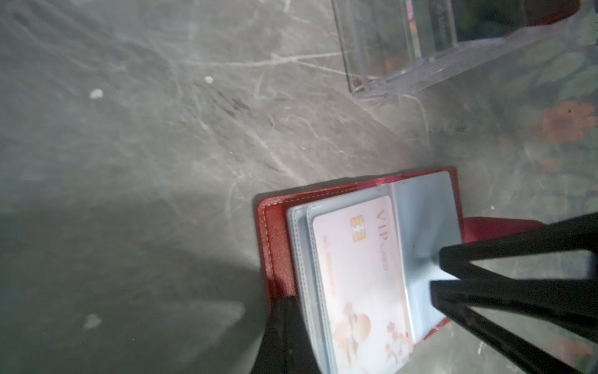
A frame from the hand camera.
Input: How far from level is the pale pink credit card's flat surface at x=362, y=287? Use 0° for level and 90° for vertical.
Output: 1 degree
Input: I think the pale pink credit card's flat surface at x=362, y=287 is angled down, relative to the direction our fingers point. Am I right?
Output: no
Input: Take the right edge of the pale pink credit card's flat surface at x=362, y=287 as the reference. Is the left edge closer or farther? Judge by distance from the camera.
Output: closer
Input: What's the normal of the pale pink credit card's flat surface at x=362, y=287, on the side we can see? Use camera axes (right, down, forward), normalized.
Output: [0.48, -0.06, -0.88]
